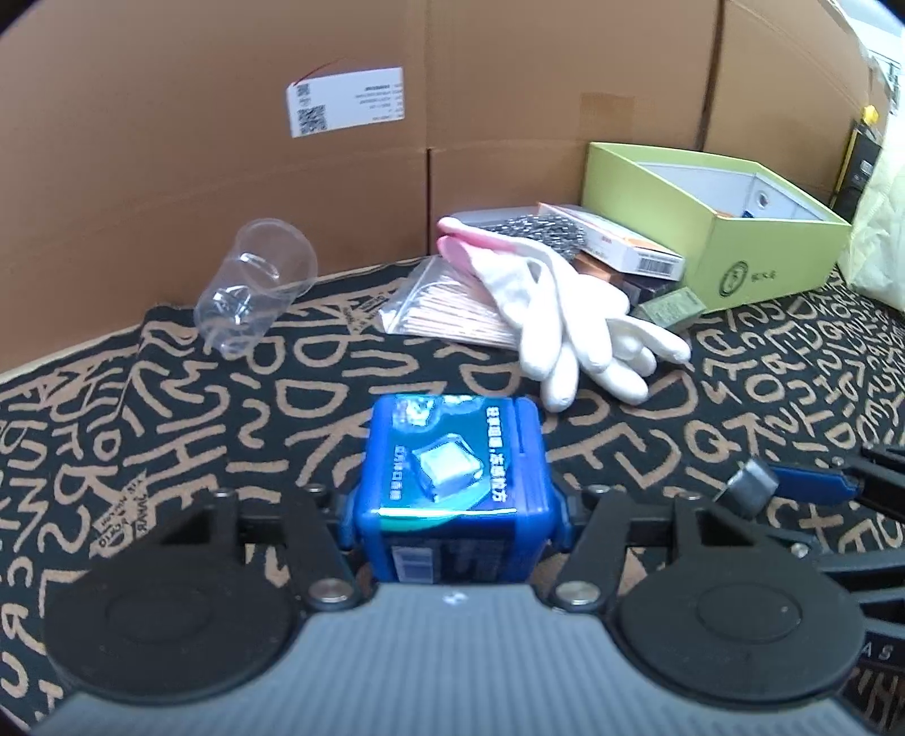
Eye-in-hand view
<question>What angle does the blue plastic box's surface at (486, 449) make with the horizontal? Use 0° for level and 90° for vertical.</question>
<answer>4 deg</answer>
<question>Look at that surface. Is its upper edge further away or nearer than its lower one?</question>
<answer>further away</answer>
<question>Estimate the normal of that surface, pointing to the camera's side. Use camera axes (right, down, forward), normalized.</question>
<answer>(0.04, -0.79, -0.62)</answer>
